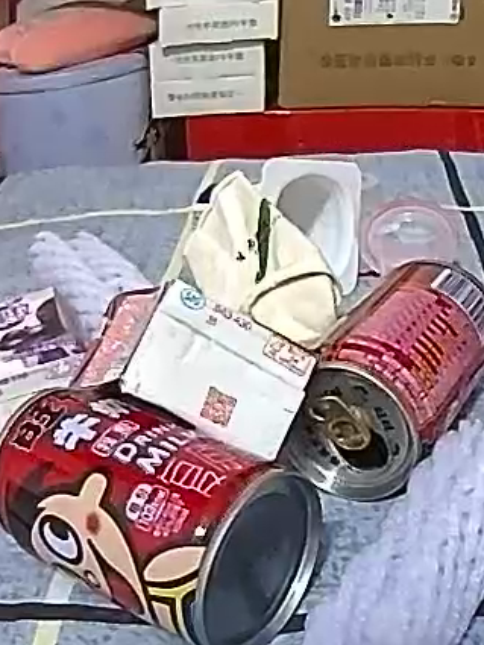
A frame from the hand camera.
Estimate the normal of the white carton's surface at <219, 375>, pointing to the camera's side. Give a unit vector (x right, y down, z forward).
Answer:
[0.41, -0.08, -0.91]
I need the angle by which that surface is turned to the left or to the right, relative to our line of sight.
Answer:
23° right.
